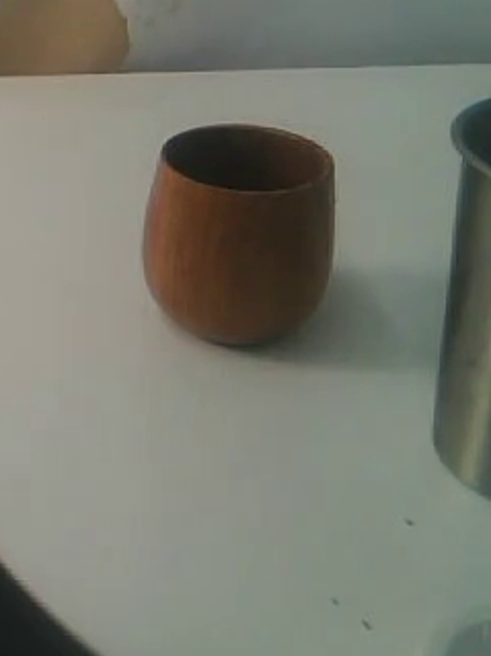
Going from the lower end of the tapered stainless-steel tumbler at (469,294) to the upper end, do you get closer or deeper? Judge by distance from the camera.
closer
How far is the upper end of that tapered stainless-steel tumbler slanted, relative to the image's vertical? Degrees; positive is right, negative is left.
3
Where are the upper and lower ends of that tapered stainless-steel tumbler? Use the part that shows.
(479,99) and (459,492)
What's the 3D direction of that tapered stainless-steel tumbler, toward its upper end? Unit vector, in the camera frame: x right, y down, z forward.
x=-0.01, y=-0.88, z=-0.48
